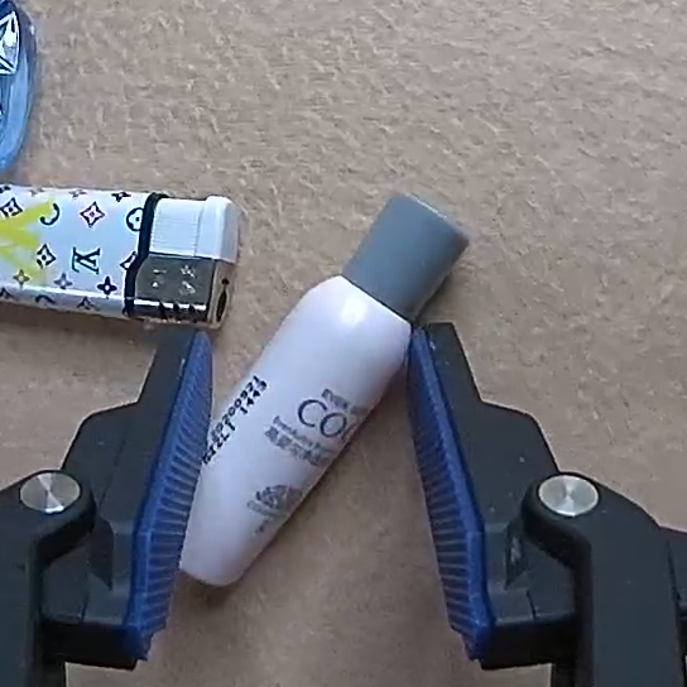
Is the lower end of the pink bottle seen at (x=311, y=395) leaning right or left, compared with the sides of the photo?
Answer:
left
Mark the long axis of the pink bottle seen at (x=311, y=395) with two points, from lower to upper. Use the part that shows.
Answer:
(x=185, y=577) and (x=432, y=207)
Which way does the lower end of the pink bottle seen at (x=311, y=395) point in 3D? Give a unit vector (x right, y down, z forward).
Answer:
(-0.54, 0.84, 0.02)
